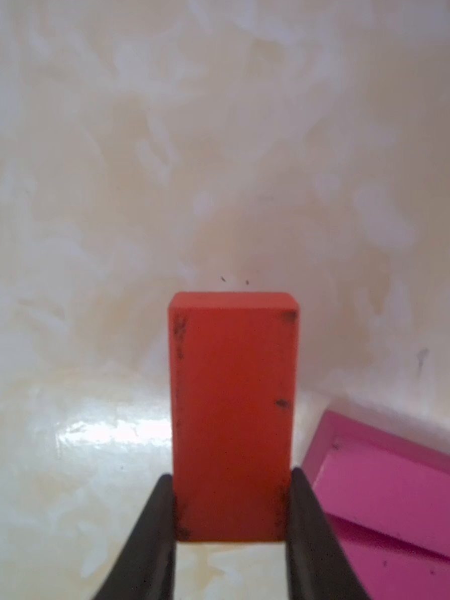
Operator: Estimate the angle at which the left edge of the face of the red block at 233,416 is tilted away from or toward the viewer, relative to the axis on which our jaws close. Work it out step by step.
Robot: Normal (right, down, forward): (0.01, 0.20, -0.98)
Line between the fingertips: (1.00, 0.01, 0.01)
Result: 0°.
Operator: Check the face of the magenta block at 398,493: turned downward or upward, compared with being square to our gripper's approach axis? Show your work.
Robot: Normal (right, down, forward): (-0.06, 0.22, -0.97)
Fingers: (0.00, -0.45, 0.89)
Result: Upward.
